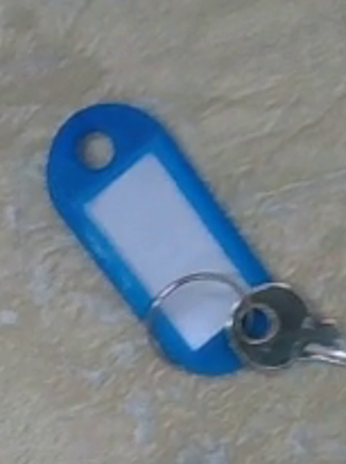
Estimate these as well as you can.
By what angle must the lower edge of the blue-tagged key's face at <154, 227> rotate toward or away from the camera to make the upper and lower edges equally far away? Turn it 7° away from the camera
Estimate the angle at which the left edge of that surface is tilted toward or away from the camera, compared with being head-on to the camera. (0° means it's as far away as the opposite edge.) 3° toward
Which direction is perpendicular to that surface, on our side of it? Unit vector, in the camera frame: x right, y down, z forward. x=0.07, y=-0.12, z=-0.99
